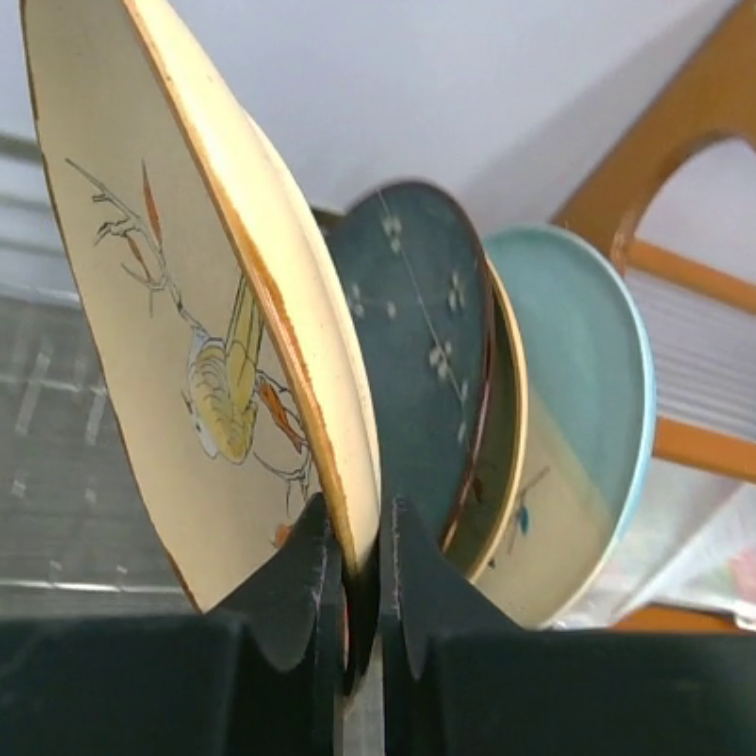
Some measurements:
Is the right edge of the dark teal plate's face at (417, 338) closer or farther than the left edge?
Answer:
Closer
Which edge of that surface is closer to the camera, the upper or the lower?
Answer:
The lower edge
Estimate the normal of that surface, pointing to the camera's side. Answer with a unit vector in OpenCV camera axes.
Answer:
(-0.83, -0.16, -0.54)
